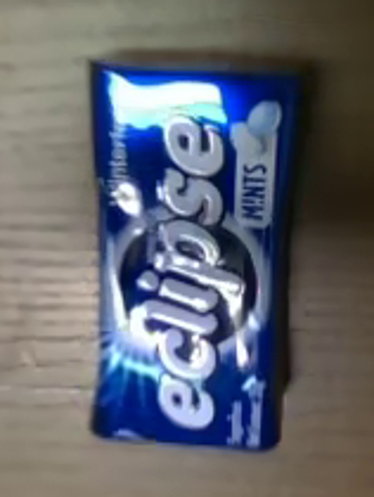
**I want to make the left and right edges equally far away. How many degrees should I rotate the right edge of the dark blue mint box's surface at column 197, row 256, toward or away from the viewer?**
Turn it away from the viewer by 4°

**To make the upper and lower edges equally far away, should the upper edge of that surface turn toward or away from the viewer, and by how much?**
Turn it away from the viewer by 19°

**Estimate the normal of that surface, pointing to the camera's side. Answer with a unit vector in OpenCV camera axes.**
(-0.09, 0.32, -0.94)

